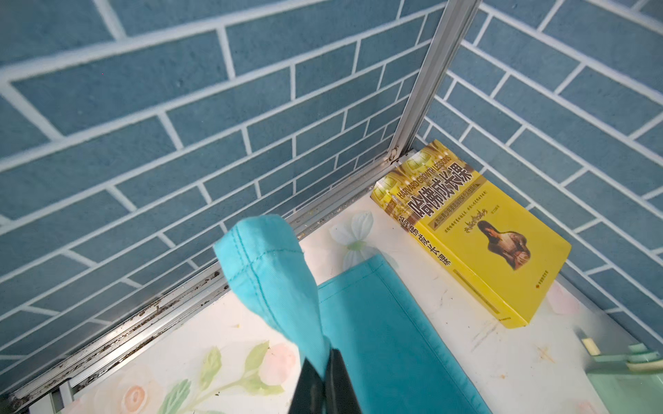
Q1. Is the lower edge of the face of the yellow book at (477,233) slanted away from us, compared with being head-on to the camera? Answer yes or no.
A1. No

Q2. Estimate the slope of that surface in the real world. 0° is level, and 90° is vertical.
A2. 0 deg

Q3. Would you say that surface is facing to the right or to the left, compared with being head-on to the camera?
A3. To the right

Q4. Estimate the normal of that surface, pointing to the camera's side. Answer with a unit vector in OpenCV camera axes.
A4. x=0.12, y=-0.52, z=-0.84

